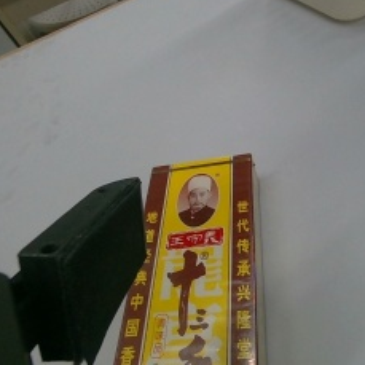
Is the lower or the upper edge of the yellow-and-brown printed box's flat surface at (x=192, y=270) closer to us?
The lower edge.
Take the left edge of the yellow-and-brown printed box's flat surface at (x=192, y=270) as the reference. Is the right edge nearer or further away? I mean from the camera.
Nearer.
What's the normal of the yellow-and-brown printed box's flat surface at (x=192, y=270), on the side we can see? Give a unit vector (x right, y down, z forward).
x=-0.32, y=-0.59, z=-0.74
